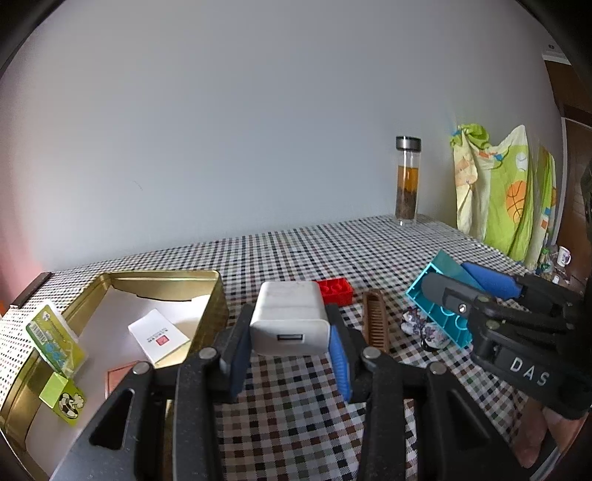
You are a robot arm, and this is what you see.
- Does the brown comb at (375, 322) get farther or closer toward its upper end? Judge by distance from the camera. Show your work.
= Ends: upper (371, 289); lower (378, 355)
Axis, lower to upper (right, down, forward): [0.20, -0.37, 0.91]
Result: farther
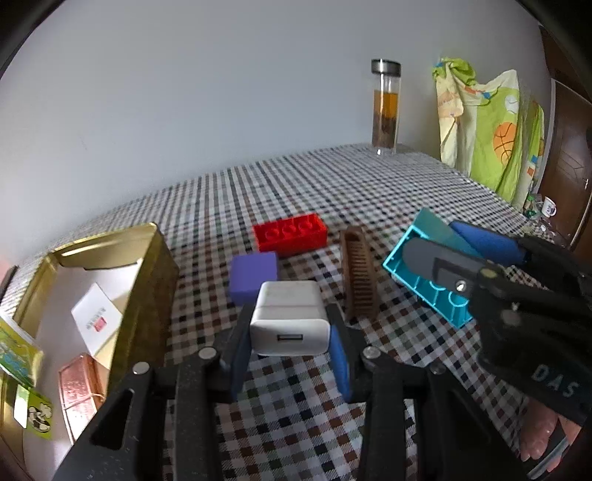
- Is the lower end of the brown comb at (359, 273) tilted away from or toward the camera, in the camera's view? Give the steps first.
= Ends: lower (365, 321); upper (350, 226)
Axis, upper to lower (right, down, forward): [-0.07, 0.63, -0.77]
Result: toward the camera
